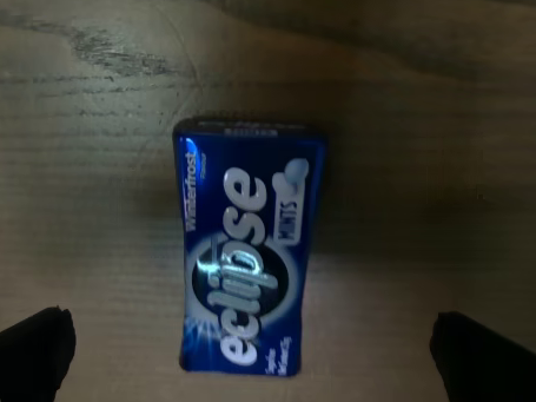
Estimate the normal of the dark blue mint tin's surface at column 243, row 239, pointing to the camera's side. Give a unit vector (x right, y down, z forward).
[0.02, 0.34, -0.94]
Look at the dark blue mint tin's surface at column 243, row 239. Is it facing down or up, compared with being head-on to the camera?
down
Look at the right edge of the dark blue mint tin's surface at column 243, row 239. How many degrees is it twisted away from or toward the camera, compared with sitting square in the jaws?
0°
